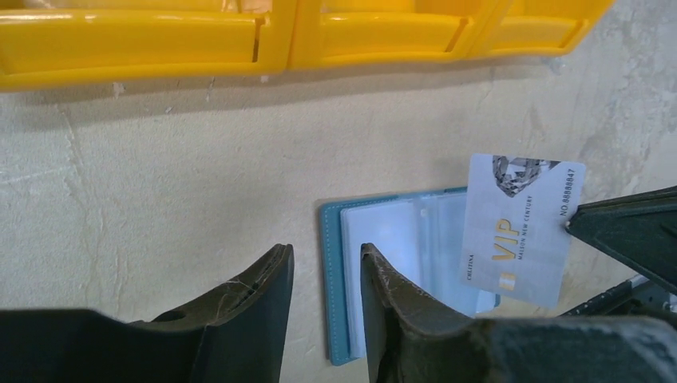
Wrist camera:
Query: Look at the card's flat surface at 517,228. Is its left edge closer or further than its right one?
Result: Further.
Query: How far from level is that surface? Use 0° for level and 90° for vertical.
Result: 64°.
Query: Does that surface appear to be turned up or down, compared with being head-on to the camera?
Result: Down.
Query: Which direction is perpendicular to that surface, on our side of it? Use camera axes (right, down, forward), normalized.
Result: x=-0.56, y=0.32, z=-0.76
